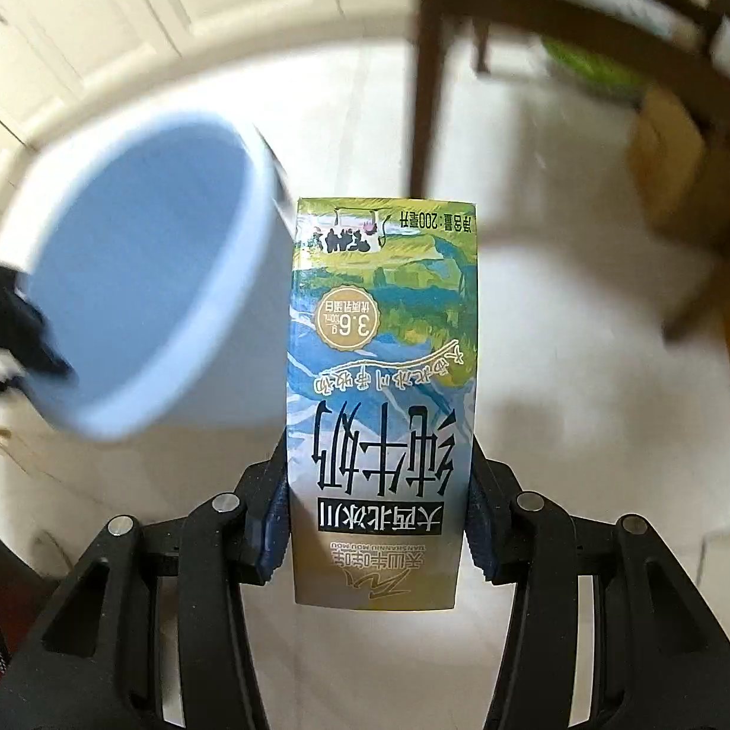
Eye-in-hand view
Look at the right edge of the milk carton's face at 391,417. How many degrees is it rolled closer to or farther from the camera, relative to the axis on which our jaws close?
Farther by 2°
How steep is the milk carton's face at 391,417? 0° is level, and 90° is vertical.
15°
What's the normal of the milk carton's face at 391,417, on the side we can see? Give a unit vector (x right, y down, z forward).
[0.00, 0.03, -1.00]
